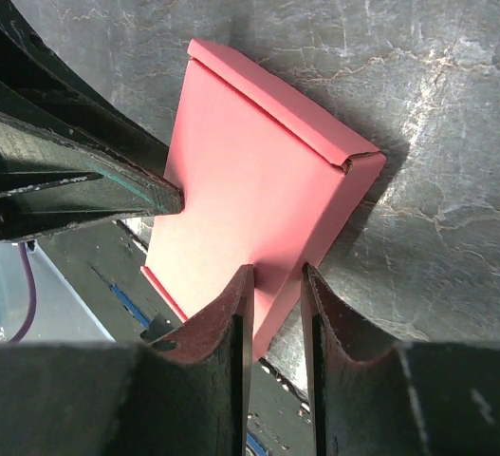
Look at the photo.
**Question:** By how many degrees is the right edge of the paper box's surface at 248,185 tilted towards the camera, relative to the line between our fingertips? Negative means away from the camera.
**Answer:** 41

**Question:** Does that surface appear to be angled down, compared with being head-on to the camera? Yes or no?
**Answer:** yes

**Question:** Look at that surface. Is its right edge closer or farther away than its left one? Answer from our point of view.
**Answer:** closer

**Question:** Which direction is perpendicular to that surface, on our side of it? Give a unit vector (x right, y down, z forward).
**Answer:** x=-0.71, y=0.24, z=-0.66

